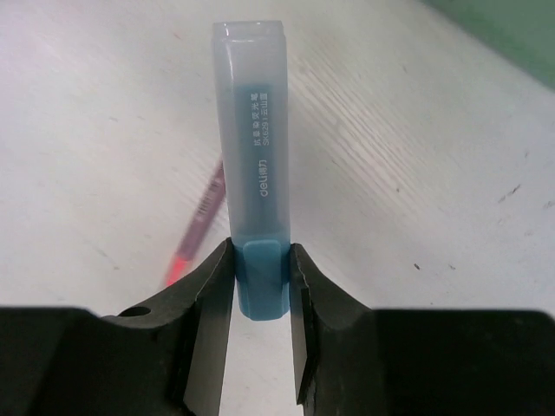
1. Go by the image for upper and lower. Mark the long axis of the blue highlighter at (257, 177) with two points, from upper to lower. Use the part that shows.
(249, 21) and (264, 320)
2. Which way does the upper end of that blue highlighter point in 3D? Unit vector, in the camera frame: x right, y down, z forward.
x=-0.03, y=-0.94, z=-0.34
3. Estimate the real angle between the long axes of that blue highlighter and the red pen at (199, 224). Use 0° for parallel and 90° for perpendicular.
29°.
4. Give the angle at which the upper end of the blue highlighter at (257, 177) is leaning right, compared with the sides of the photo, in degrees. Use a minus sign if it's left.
-3
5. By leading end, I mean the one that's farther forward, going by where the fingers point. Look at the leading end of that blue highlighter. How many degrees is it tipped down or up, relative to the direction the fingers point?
60° up.
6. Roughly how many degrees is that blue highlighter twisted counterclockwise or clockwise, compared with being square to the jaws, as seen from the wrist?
2° counterclockwise.
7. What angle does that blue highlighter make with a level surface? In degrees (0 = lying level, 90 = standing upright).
8°.
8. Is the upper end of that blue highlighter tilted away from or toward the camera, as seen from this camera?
Toward.
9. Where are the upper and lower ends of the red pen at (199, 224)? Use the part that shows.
(229, 163) and (169, 288)
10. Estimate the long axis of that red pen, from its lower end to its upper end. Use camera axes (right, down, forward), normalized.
x=0.46, y=-0.85, z=-0.23
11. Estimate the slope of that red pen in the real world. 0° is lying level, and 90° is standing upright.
1°.
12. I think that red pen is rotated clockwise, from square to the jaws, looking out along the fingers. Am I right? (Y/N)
Y
